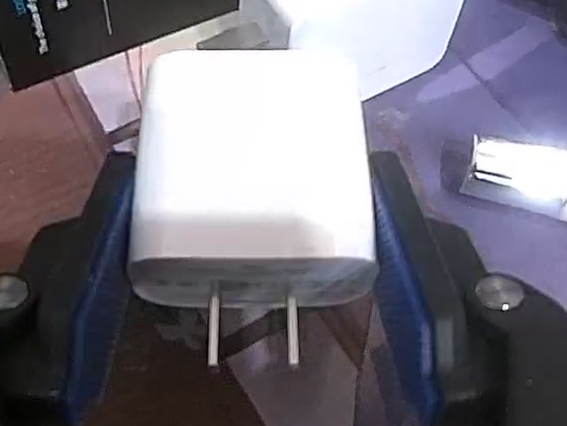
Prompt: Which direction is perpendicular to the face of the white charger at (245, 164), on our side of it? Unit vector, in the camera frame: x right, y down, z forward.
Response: [0.04, -0.40, -0.92]

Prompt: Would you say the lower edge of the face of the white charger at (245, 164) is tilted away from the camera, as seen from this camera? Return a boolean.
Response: false

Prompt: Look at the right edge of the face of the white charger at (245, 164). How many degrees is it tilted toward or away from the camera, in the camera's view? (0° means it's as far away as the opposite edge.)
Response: 0°

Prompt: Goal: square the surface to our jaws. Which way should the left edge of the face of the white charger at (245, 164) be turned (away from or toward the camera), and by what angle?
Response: turn it 1° toward the camera

